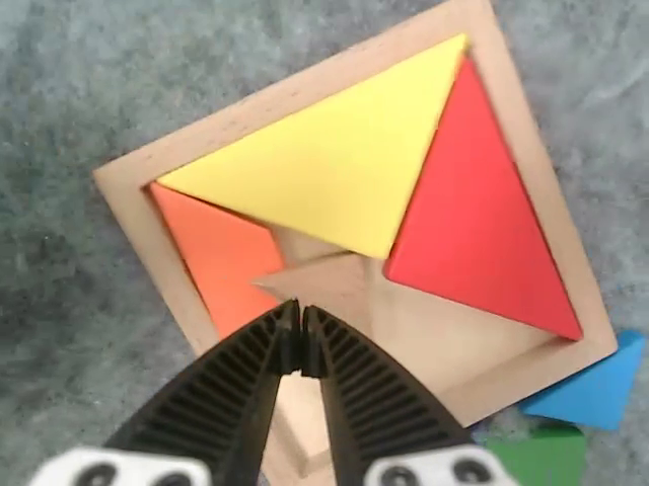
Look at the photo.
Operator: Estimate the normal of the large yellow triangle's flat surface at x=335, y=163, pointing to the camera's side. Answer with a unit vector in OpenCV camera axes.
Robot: [0.09, 0.16, -0.98]
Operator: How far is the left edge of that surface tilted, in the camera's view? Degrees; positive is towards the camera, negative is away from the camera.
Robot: 6
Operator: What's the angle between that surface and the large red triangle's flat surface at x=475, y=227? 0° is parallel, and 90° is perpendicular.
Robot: 0 deg
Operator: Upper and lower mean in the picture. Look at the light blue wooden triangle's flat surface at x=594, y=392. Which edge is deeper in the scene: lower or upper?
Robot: the lower edge
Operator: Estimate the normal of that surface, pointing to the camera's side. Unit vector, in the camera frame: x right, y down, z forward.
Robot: [0.02, 0.16, -0.99]
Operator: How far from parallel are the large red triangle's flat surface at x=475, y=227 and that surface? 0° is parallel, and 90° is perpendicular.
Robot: 4 deg
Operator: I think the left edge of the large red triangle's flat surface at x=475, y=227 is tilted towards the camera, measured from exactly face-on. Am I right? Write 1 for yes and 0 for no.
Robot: 1
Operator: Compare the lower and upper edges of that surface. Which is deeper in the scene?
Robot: the lower edge
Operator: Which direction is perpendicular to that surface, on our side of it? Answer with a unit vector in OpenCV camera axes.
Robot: [0.08, 0.16, -0.98]
